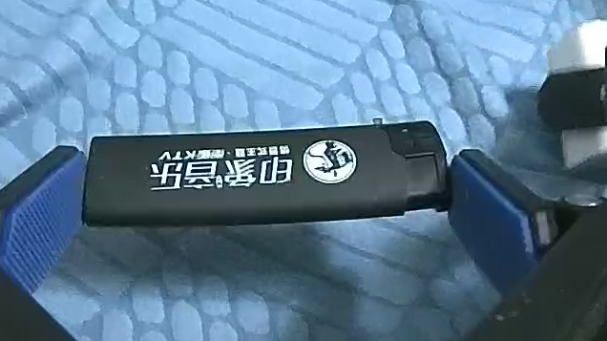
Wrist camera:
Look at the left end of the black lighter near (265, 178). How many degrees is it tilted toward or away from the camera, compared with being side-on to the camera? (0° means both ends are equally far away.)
2 degrees toward
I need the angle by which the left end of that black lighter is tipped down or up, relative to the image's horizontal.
1 degree down
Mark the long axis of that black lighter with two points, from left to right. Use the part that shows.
(80, 176) and (449, 170)
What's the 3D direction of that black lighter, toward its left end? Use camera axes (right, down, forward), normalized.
(-1.00, 0.02, -0.09)
